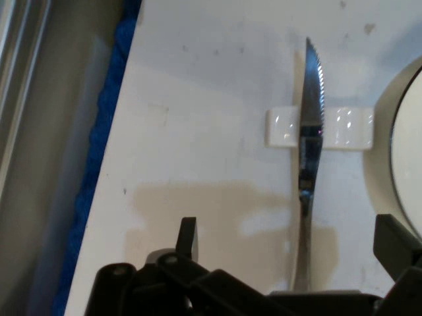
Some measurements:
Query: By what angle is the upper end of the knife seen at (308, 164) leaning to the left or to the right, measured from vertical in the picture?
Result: 3 degrees to the right.
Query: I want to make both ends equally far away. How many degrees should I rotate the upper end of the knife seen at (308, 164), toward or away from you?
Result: Turn it 8 degrees away from me.
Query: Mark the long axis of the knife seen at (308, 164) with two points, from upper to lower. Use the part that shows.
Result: (316, 37) and (302, 291)
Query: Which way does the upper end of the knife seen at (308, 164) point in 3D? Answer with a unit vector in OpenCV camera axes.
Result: (0.03, -0.99, -0.12)
